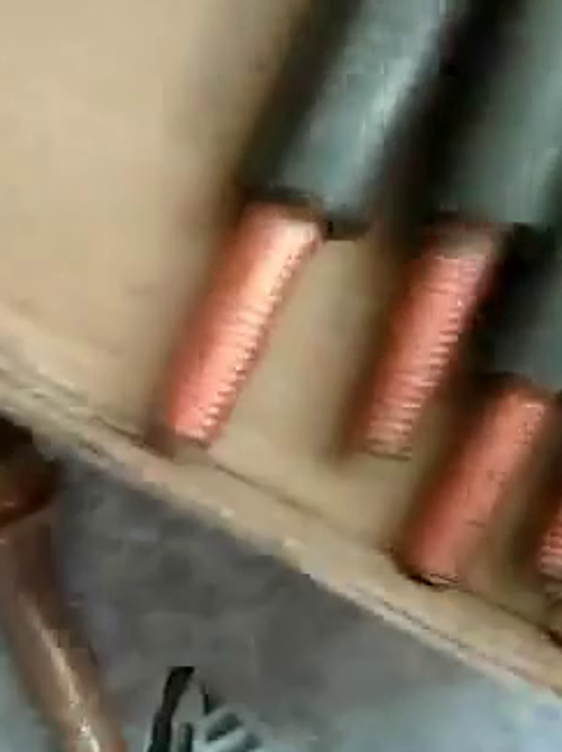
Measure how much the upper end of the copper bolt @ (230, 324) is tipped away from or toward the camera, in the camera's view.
Away by 11°.

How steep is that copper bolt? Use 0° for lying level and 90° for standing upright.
1°.

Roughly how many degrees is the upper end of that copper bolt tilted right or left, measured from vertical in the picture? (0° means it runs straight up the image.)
Right by 26°.

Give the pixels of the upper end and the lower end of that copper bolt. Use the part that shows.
(289, 204) and (175, 436)

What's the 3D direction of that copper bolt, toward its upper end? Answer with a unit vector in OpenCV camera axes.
[0.41, -0.90, 0.16]

